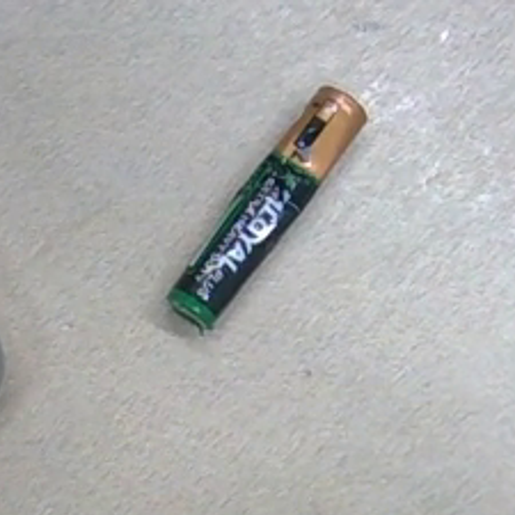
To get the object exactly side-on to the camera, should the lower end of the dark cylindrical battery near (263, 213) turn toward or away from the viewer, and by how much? turn it 16 degrees away from the viewer
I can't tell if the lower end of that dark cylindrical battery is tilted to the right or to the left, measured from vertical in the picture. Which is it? to the left
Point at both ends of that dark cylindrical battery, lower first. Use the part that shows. (184, 318) and (350, 96)
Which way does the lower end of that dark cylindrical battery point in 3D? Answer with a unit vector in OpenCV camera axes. [-0.57, 0.79, -0.24]
